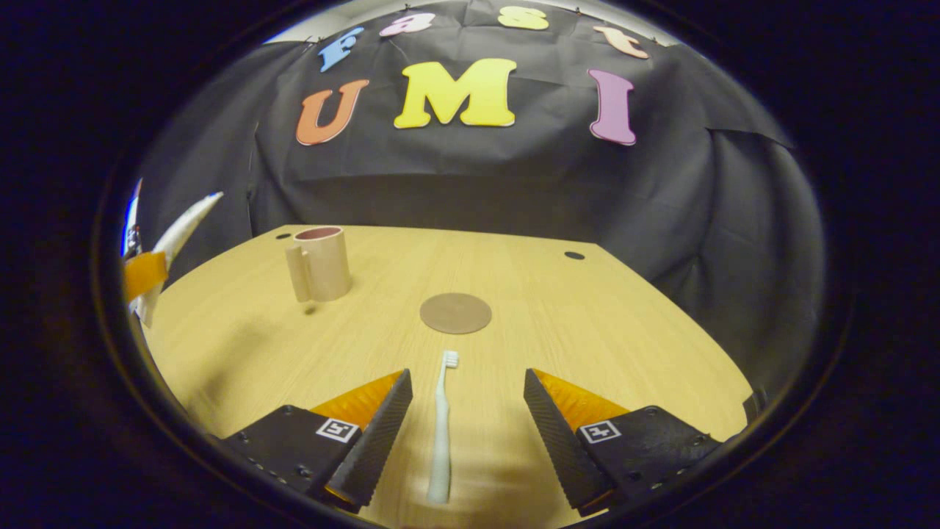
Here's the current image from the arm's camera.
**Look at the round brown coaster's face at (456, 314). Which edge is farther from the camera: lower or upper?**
the upper edge

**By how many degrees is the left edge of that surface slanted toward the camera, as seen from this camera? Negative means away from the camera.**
6

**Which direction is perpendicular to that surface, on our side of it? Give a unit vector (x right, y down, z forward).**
x=0.09, y=-0.91, z=-0.41

